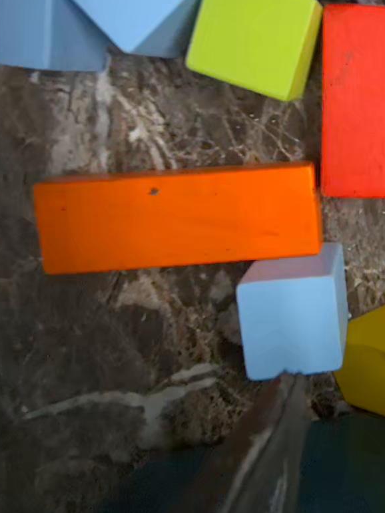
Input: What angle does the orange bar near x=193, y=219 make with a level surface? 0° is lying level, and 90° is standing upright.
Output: 0°
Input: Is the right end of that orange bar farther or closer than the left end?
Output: Closer
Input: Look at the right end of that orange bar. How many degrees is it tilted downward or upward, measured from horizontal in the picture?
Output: 3° upward
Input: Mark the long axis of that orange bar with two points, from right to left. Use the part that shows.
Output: x=321, y=213 and x=30, y=227
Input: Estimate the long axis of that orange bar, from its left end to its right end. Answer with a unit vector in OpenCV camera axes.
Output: (0.93, 0.00, -0.38)
